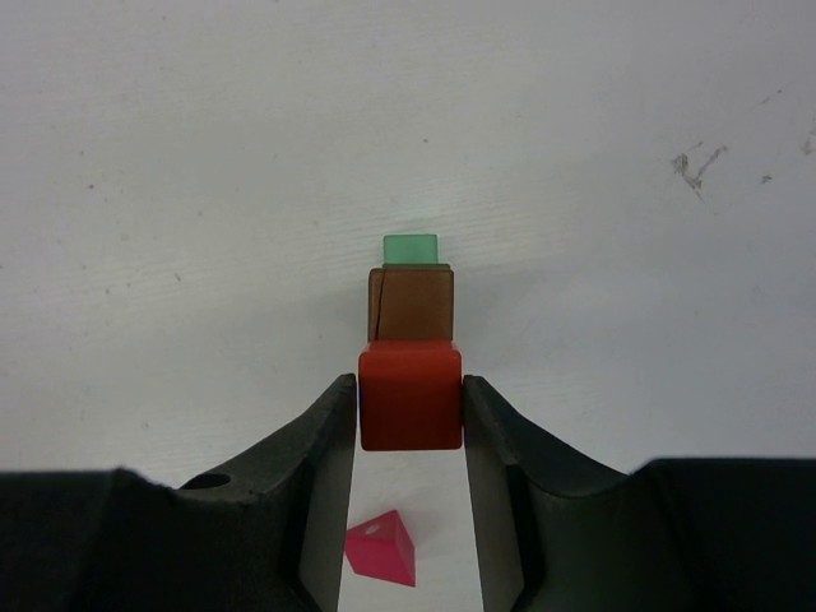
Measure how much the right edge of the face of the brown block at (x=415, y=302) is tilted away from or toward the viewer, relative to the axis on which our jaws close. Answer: Away from the viewer by 6°
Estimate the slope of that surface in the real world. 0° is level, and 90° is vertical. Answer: 10°
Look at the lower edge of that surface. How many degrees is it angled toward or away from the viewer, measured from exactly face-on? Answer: Toward the viewer by 6°
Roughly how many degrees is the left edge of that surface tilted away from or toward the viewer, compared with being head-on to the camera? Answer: Toward the viewer by 6°
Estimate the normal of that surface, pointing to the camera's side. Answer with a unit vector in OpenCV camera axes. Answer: x=0.08, y=-0.10, z=-0.99
